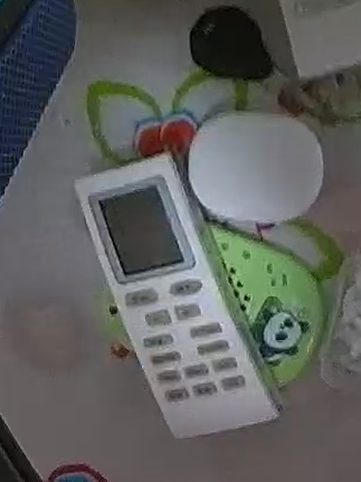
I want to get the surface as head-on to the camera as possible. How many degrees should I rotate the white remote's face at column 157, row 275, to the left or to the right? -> Turn it right by 19°.
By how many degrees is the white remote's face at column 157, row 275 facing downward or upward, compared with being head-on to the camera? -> Down by 8°.
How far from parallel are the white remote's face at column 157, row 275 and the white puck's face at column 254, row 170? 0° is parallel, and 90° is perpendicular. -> 3°.
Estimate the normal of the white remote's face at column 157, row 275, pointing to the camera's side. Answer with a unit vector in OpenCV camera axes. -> (-0.29, 0.09, -0.95)
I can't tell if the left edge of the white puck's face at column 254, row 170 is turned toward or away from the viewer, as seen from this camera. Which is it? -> Away.
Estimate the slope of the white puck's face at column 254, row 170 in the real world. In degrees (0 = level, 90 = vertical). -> 2°.
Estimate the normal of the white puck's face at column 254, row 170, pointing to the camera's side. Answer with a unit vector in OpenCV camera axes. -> (-0.27, 0.15, -0.95)
